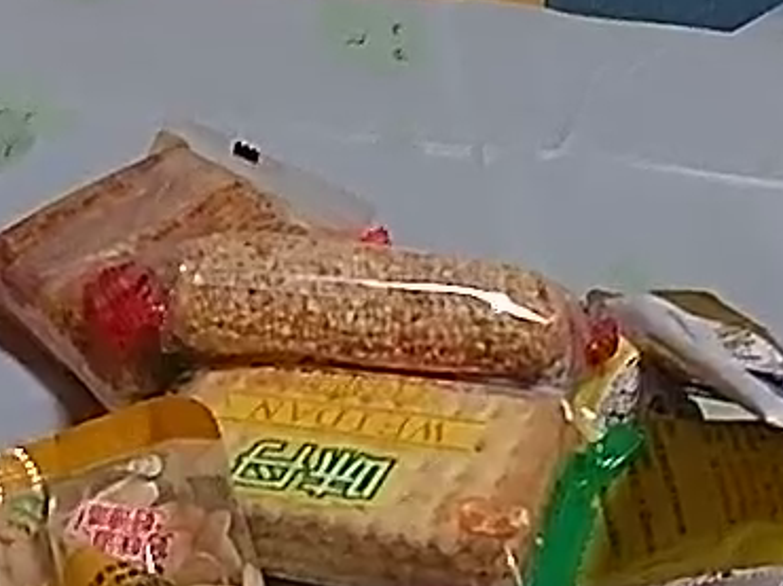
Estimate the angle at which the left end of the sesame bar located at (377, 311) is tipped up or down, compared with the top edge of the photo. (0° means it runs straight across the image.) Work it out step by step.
Ends: left (164, 293); right (589, 331)
Result: 5 degrees up
